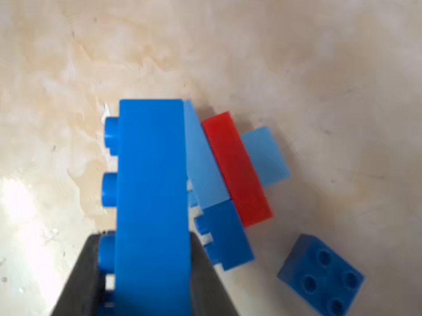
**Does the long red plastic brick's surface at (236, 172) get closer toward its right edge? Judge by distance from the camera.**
nope

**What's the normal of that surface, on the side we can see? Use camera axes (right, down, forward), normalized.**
[0.12, -0.16, -0.98]

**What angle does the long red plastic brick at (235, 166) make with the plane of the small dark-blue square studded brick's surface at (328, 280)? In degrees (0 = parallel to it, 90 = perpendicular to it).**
4 degrees

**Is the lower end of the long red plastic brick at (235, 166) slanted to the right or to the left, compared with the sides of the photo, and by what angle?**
23 degrees to the right

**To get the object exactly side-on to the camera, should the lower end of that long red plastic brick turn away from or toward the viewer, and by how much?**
turn it 3 degrees away from the viewer

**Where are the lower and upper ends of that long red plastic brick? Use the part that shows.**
(259, 222) and (214, 116)

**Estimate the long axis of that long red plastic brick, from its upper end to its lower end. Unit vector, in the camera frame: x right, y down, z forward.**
[0.37, 0.92, -0.11]

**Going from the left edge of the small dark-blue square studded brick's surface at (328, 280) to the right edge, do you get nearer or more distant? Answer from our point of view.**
more distant

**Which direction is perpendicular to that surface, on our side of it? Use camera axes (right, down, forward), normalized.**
[0.08, -0.22, -0.97]

